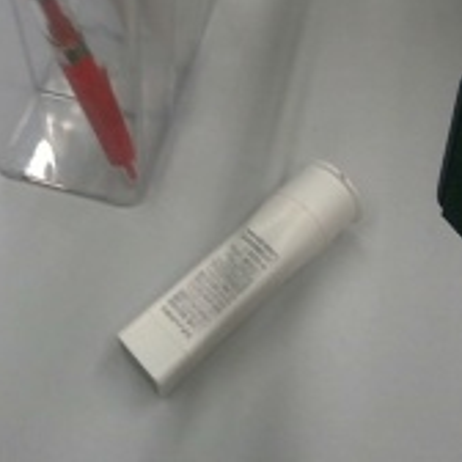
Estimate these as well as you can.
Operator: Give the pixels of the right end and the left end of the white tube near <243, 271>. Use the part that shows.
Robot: <345, 178> and <137, 366>
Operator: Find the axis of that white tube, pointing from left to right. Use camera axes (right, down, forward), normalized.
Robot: [0.72, -0.62, 0.32]
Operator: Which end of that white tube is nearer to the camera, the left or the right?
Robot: Left.
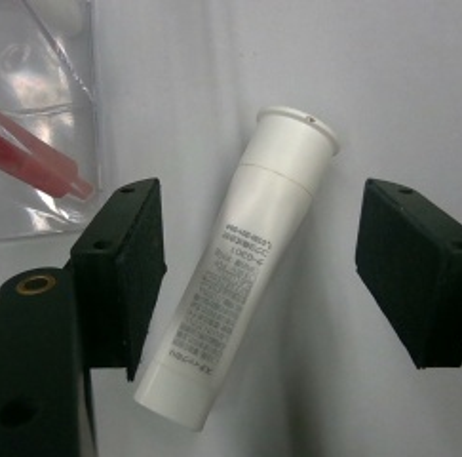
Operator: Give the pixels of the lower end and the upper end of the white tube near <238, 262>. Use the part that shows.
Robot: <162, 416> and <311, 116>
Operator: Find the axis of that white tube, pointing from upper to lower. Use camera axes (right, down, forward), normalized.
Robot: [-0.45, 0.89, -0.08]
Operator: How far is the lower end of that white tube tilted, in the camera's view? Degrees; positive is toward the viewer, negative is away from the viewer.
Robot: 1
